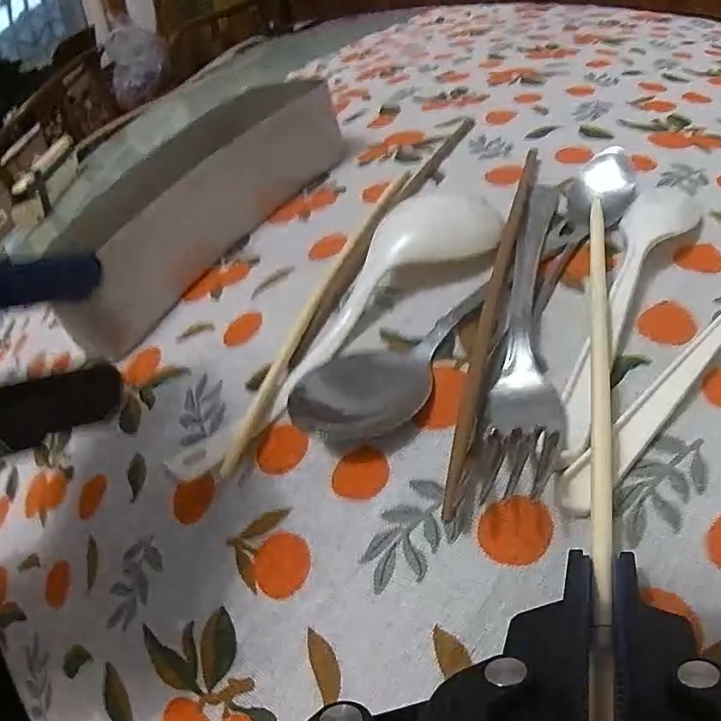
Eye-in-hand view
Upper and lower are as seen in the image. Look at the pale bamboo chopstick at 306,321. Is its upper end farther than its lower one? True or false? True
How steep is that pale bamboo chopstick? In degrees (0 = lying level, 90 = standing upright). 0°
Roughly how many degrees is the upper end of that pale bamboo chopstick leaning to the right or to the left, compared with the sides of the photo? To the right by 31°
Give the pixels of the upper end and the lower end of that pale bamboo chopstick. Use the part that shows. 408,174 and 223,480
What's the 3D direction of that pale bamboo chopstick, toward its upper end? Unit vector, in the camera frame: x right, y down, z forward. x=0.37, y=-0.75, z=0.55
